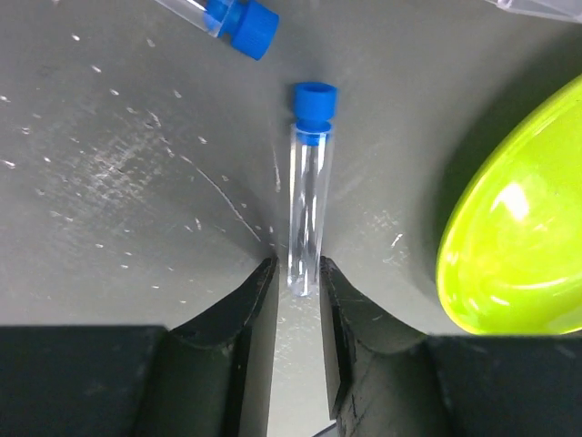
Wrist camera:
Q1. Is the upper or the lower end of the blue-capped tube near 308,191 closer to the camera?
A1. Upper.

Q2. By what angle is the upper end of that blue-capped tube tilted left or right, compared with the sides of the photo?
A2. Right by 4 deg.

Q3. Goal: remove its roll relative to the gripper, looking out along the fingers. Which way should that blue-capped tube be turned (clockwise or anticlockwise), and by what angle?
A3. Turn it anticlockwise by 3 deg.

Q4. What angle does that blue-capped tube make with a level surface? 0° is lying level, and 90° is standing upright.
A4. 3 deg.

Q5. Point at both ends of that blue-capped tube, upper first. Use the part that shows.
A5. 316,82 and 301,296

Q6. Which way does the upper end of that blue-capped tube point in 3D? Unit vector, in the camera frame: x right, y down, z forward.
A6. (0.03, -0.78, -0.63)

